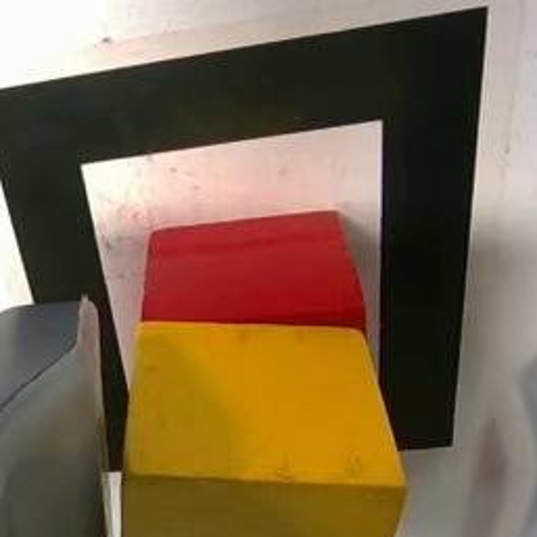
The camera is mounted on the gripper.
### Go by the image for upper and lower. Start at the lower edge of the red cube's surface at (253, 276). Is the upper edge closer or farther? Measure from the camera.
Farther

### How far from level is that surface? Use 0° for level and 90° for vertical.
89 deg

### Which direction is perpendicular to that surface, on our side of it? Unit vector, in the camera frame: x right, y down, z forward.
[-0.04, -0.87, -0.48]

